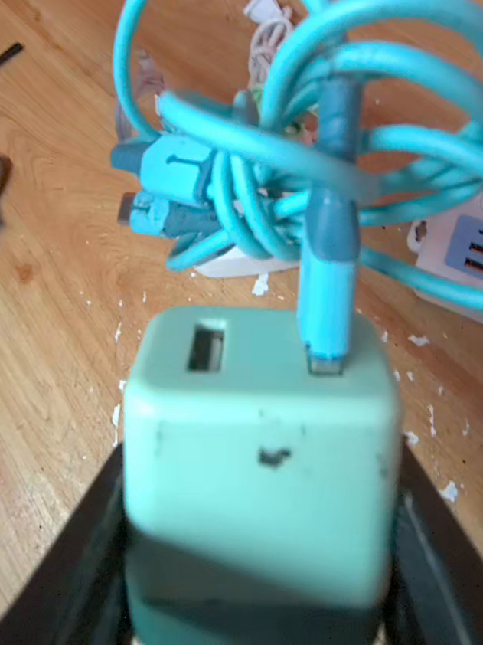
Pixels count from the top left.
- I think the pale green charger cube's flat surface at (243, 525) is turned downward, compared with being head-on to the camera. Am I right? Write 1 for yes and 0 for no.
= 1
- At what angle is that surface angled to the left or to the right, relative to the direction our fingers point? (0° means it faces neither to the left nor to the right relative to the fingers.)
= 1 degree left
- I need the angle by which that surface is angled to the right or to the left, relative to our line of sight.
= 2 degrees left
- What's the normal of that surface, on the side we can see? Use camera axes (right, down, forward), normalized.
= (-0.04, 0.43, -0.90)
